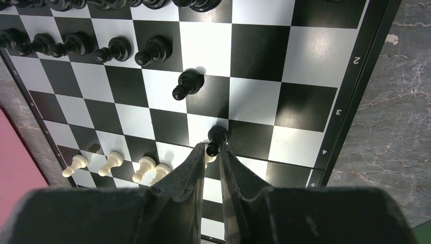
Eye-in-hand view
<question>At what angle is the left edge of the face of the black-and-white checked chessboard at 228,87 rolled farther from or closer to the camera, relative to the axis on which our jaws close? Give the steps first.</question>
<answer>Normal (right, down, forward): x=-0.27, y=0.53, z=-0.81
Line between the fingertips: x=1.00, y=-0.01, z=0.01
Result: farther from the camera by 16 deg</answer>
